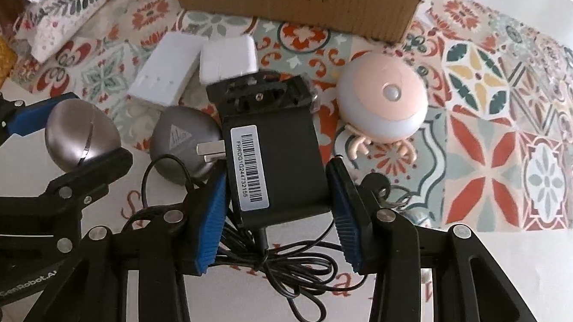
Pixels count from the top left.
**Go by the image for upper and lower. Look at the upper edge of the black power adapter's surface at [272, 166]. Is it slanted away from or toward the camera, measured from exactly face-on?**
Away.

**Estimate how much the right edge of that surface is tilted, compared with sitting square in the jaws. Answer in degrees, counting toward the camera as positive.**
0

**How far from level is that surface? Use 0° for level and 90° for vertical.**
5 deg.

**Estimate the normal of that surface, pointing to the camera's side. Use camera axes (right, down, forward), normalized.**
x=0.03, y=-0.23, z=-0.97

